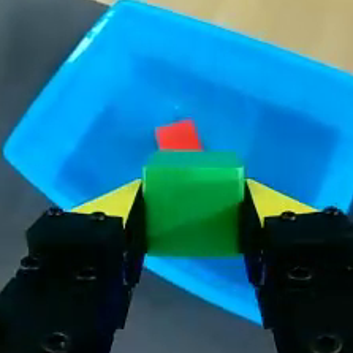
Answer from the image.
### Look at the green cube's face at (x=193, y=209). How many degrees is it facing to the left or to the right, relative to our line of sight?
To the left by 2°.

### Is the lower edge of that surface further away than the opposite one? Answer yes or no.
Yes.

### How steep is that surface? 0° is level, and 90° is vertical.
30°.

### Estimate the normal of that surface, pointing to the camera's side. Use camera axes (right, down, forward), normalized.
(-0.08, 0.26, -0.96)

